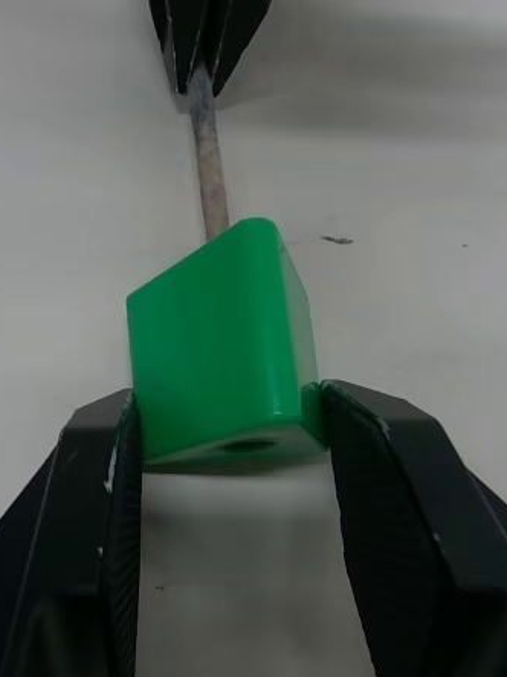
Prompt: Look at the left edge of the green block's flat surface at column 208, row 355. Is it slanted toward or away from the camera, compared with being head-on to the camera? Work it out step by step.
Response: Normal (right, down, forward): x=-0.60, y=-0.25, z=-0.76
Result: away from the camera

